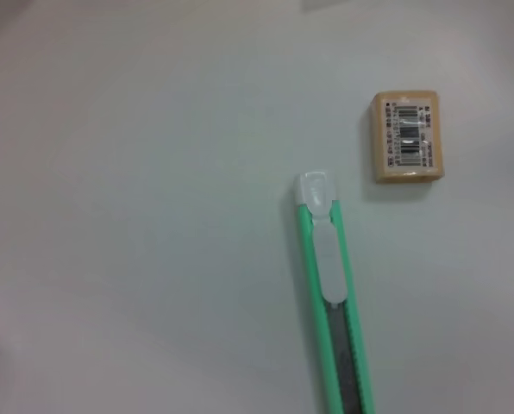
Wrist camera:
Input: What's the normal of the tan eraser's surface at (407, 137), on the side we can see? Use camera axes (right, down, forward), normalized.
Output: x=0.02, y=-0.17, z=-0.99
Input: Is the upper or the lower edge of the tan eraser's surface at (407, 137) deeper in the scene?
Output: the upper edge
